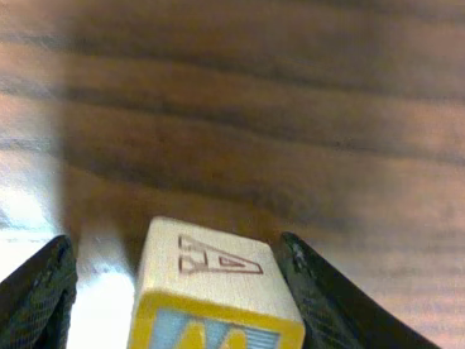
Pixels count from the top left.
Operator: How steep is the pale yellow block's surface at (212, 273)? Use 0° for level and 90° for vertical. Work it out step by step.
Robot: Normal (right, down, forward): [0.25, -0.90, -0.35]
Up: [0.13, 0.29, -0.95]
Result: 84 deg
